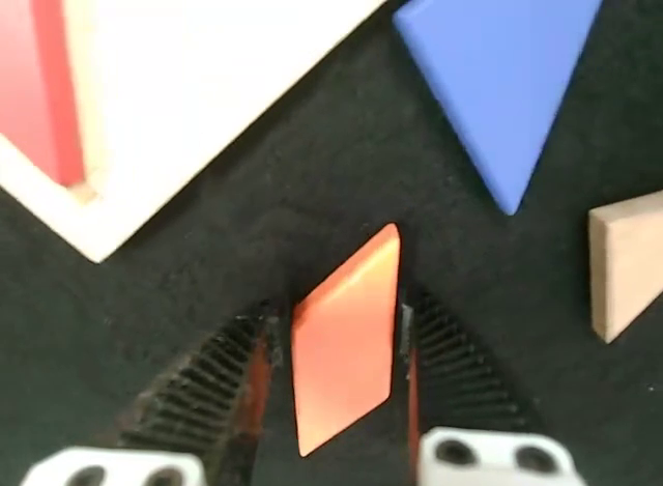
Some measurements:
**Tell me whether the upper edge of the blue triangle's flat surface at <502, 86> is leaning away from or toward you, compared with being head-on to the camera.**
Toward.

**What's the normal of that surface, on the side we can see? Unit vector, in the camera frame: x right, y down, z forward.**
x=0.00, y=0.45, z=-0.89

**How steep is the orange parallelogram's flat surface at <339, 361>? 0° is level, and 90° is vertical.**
5 deg.

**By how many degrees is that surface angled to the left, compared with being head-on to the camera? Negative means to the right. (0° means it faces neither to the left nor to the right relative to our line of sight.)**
-7

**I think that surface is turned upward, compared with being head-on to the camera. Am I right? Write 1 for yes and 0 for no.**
0

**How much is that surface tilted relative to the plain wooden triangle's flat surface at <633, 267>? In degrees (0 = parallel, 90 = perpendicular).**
5 deg.

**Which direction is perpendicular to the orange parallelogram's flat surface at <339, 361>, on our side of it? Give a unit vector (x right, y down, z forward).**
x=0.08, y=0.50, z=-0.87

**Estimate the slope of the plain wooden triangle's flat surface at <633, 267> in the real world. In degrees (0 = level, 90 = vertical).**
1 deg.

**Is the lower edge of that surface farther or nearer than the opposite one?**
Farther.

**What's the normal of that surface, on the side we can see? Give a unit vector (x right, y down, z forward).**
x=-0.01, y=0.46, z=-0.89

